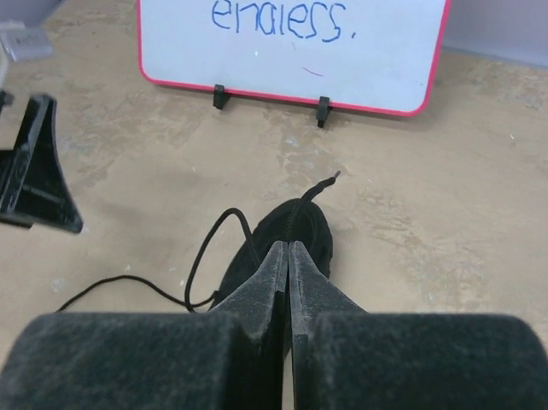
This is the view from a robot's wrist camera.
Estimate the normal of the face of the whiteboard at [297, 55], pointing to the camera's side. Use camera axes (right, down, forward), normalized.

x=-0.29, y=0.31, z=-0.90

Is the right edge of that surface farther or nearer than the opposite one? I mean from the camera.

nearer

